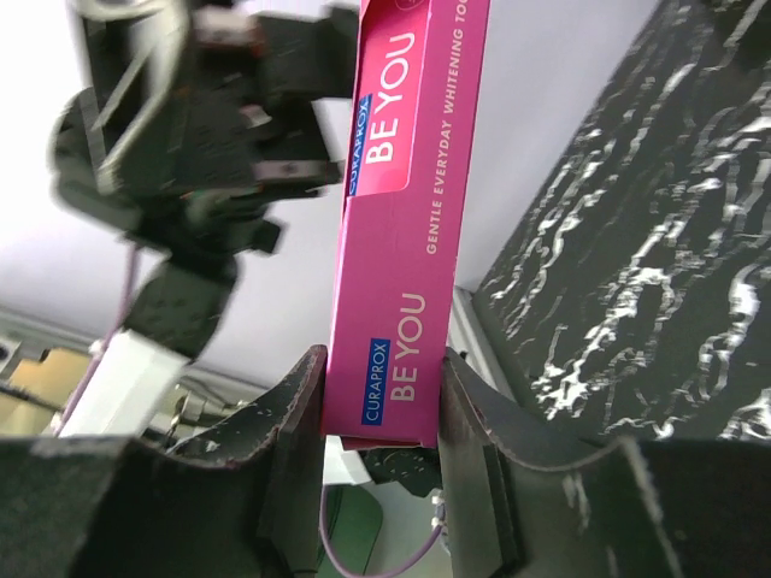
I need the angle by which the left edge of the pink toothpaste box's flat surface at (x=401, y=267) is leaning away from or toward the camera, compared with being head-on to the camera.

toward the camera by 8 degrees

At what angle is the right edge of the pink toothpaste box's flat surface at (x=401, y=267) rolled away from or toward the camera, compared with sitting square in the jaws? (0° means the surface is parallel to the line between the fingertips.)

away from the camera by 6 degrees

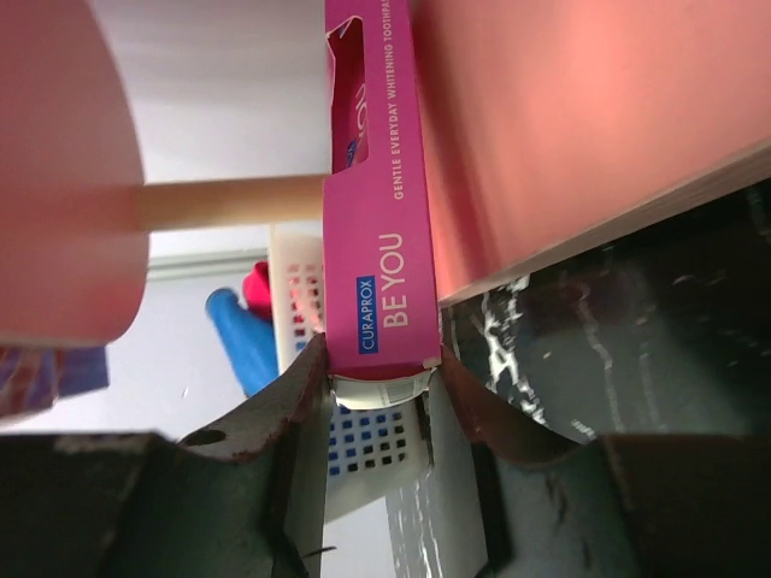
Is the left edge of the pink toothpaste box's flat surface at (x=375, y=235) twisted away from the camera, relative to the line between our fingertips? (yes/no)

yes

